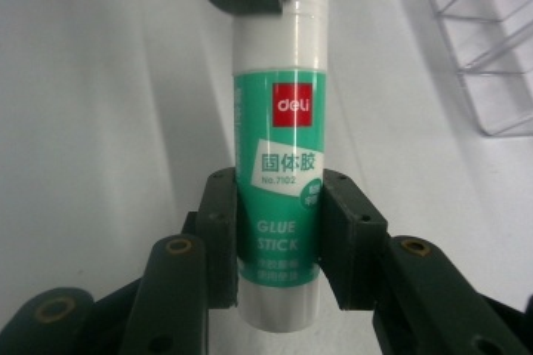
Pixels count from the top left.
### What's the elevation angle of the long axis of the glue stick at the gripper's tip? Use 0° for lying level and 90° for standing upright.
25 deg

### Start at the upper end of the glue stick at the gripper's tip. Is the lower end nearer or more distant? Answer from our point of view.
more distant

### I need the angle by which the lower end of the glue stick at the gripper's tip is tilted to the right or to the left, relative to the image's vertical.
left by 1 deg

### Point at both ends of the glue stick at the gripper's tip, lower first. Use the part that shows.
x=278, y=332 and x=281, y=0

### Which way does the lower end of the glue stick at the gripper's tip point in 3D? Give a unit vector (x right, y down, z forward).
(0.00, 0.99, 0.17)

